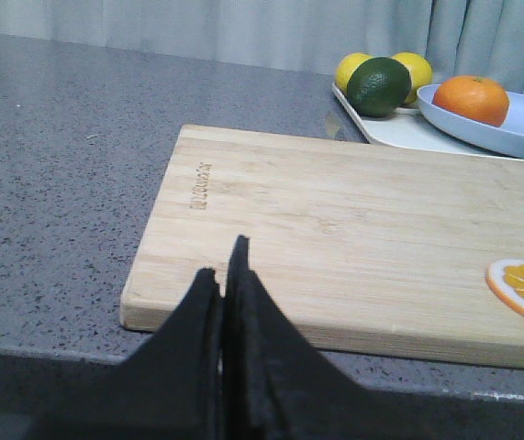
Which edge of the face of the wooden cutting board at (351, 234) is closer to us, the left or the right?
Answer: the left edge
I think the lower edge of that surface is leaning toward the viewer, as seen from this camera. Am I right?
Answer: yep
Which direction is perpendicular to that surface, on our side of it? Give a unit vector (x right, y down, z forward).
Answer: (0.15, -0.85, -0.50)
